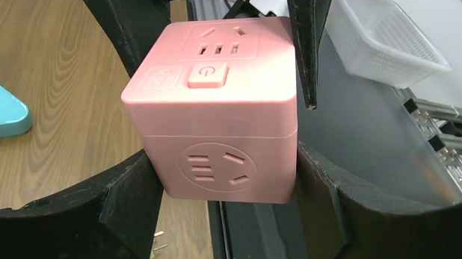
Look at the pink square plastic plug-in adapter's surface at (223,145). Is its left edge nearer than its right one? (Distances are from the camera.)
No
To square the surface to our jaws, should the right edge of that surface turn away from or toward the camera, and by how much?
Turn it 7 degrees away from the camera
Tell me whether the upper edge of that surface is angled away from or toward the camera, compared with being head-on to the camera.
Toward
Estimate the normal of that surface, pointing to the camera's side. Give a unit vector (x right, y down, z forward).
x=-0.15, y=0.70, z=-0.70
